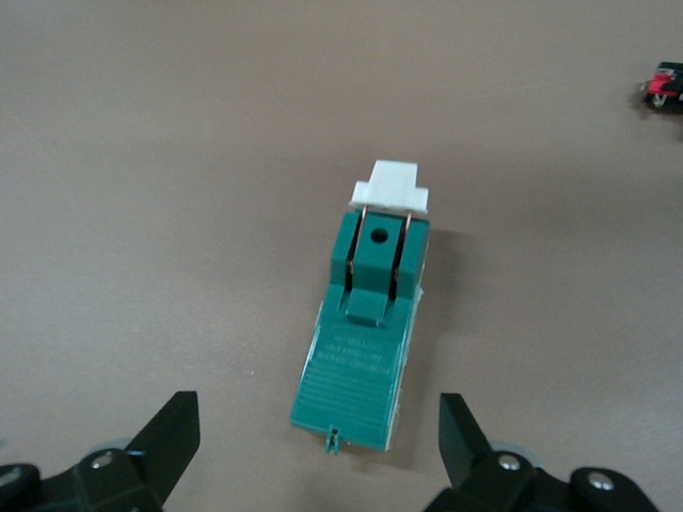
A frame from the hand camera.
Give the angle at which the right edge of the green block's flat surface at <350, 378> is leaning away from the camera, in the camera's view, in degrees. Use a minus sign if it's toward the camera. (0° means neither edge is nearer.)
-6
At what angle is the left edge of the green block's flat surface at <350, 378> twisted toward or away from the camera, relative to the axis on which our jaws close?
6 deg away
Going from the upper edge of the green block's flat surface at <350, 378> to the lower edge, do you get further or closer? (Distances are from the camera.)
closer
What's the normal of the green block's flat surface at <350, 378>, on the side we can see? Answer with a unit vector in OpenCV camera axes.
x=-0.12, y=-0.45, z=-0.88
